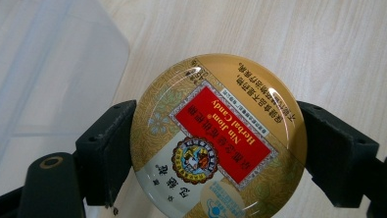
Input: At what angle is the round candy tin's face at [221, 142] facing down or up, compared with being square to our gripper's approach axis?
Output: 20° up.
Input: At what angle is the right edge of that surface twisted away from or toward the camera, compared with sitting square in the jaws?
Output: 2° toward the camera.
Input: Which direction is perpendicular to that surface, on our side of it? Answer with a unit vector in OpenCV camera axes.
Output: (-0.04, 0.00, -1.00)
